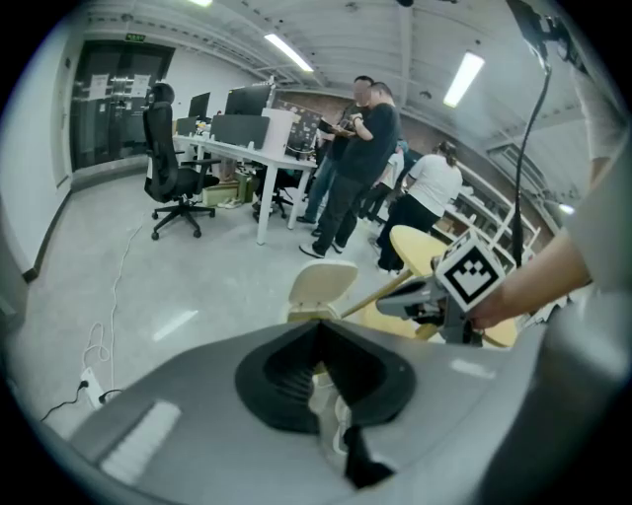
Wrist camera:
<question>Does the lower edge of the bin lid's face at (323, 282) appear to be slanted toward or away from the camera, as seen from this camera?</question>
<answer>away</answer>
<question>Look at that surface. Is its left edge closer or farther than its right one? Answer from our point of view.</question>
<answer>closer</answer>
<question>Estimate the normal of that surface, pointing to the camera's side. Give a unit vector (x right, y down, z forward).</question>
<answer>x=0.18, y=0.73, z=-0.66</answer>
